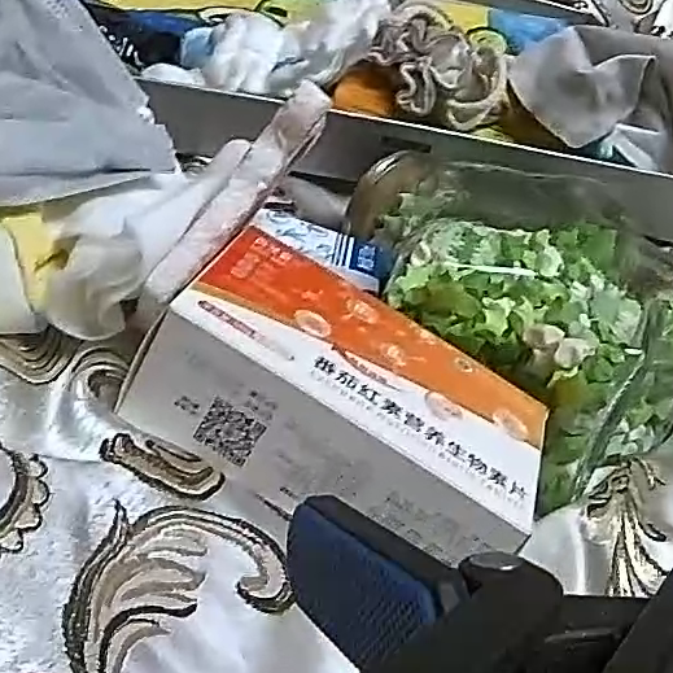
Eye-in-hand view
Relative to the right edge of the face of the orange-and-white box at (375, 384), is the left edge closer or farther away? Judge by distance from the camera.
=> closer
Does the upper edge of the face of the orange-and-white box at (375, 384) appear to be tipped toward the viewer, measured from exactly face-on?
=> no
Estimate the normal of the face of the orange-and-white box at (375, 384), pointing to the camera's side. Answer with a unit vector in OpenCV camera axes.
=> (0.47, -0.75, -0.47)
